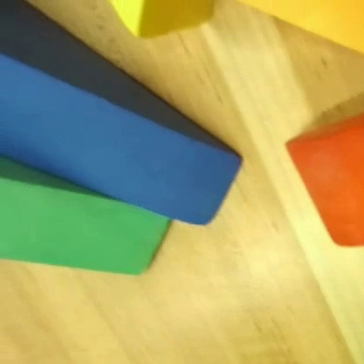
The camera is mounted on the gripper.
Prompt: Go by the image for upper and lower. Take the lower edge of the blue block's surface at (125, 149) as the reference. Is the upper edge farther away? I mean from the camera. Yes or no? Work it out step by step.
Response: Normal (right, down, forward): x=-0.14, y=0.53, z=-0.84
Result: No.

